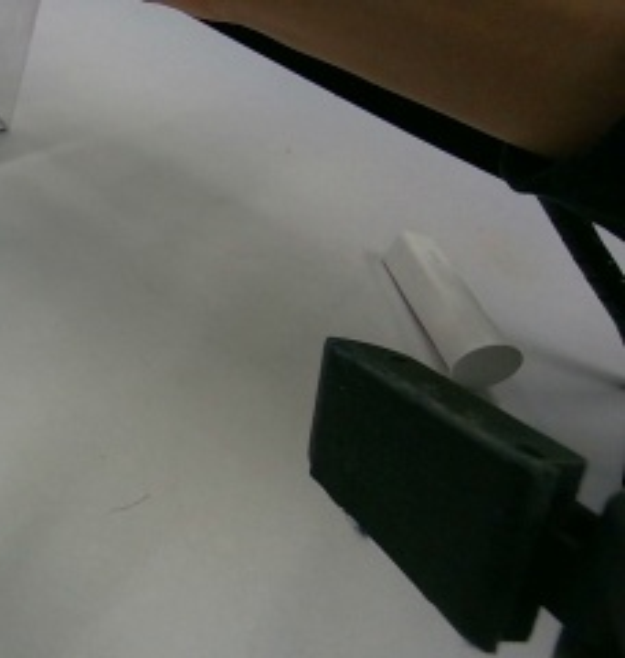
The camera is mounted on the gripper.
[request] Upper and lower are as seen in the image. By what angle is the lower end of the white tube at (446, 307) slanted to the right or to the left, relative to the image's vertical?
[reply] to the right by 32 deg
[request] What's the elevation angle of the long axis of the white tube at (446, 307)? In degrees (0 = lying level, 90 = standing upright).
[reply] 1 deg
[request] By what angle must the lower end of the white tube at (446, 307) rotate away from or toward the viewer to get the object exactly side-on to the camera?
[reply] turn it away from the viewer by 43 deg
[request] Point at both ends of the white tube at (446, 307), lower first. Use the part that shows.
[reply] (495, 383) and (401, 236)
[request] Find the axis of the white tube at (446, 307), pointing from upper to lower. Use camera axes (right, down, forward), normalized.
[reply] (0.23, 0.67, -0.70)
